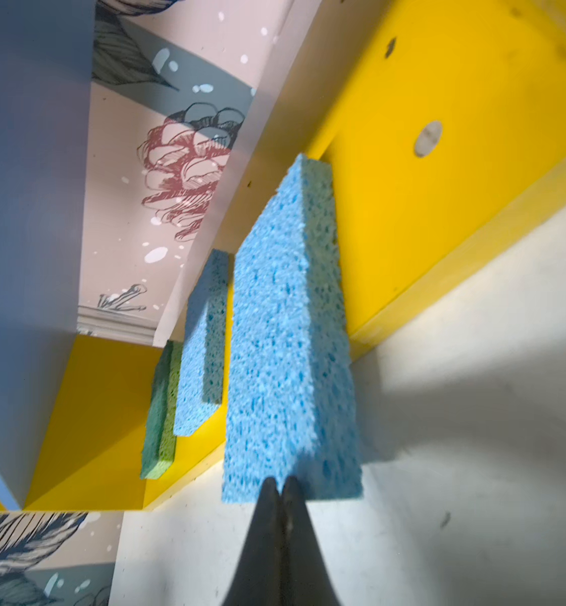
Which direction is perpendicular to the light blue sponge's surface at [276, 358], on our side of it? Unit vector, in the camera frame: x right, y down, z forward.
(-0.86, -0.21, -0.46)

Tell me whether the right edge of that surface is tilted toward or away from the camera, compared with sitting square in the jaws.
Toward.

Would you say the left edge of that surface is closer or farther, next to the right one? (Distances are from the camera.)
Farther.

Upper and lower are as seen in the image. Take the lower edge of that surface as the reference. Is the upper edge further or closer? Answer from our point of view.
Further.

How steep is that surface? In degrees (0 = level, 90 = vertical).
3 degrees.

